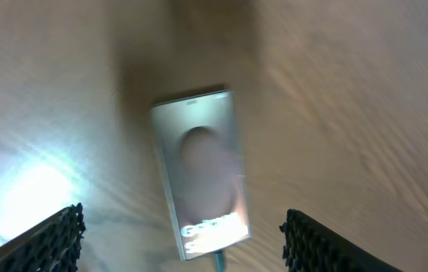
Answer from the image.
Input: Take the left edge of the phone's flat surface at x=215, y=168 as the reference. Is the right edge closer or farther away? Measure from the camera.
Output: farther away
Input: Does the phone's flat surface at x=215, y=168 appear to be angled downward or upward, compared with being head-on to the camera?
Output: downward
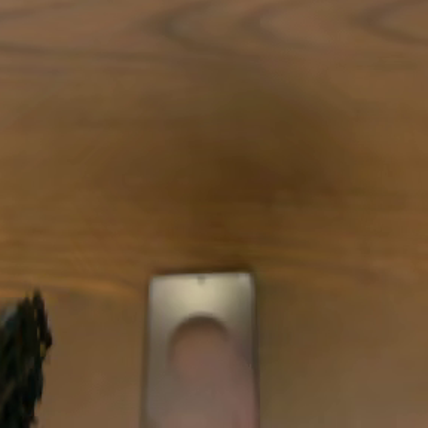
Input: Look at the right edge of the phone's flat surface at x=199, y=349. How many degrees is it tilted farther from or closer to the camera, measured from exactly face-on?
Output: 6° closer to the camera
